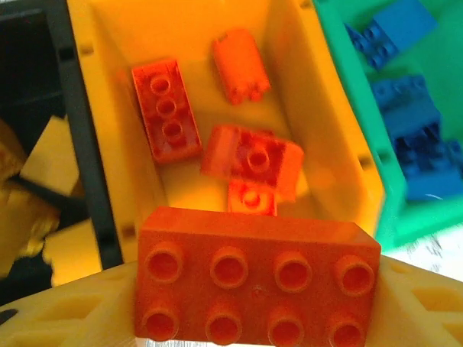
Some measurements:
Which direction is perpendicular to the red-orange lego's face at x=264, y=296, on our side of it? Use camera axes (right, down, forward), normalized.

x=-0.04, y=0.17, z=-0.98

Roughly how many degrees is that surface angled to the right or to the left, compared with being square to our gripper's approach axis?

To the right by 1 deg

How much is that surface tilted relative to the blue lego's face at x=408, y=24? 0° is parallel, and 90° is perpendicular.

17 deg

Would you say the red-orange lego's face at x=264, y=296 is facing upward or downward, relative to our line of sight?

Downward

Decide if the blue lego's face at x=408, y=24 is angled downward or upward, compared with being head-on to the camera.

Upward

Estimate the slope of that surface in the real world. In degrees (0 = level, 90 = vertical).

2 deg

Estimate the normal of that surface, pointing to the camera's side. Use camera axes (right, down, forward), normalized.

x=0.03, y=-0.12, z=-0.99

